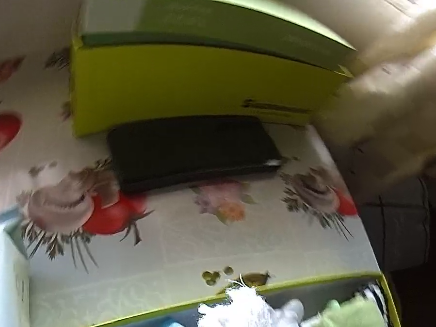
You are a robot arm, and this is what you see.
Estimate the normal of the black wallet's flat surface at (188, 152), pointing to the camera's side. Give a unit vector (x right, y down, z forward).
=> (0.31, -0.62, -0.72)
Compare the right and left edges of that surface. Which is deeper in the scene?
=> The right edge
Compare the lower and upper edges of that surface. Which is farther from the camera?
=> The upper edge
